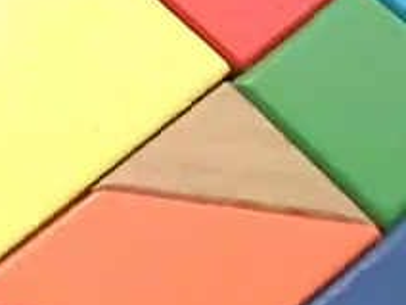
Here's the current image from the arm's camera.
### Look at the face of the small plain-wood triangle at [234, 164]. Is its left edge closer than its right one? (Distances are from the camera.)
yes

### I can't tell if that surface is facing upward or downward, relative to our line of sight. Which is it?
upward

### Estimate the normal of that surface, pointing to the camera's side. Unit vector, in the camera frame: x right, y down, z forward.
(0.31, -0.31, -0.90)

